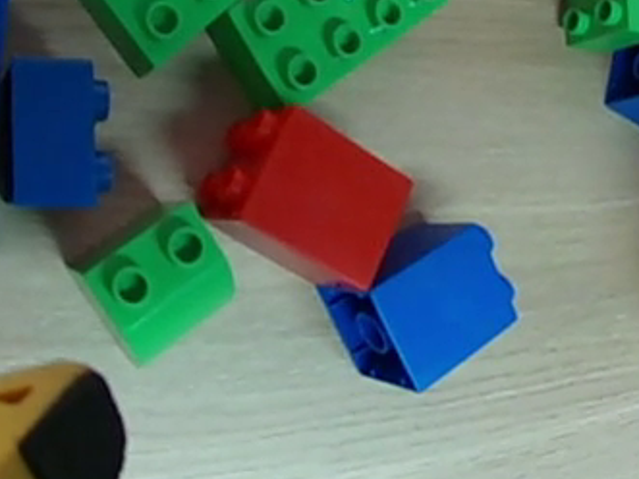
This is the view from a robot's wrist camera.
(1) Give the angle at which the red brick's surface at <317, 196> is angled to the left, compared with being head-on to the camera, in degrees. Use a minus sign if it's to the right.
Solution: -25
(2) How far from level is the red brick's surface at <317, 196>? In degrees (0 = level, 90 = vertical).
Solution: 2°
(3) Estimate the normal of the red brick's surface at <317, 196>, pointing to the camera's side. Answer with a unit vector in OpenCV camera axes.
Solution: [0.42, 0.00, -0.91]
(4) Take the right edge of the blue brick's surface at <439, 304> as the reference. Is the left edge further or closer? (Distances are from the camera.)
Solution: closer
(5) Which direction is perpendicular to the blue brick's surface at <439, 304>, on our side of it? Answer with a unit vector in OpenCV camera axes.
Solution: [0.45, 0.02, -0.89]
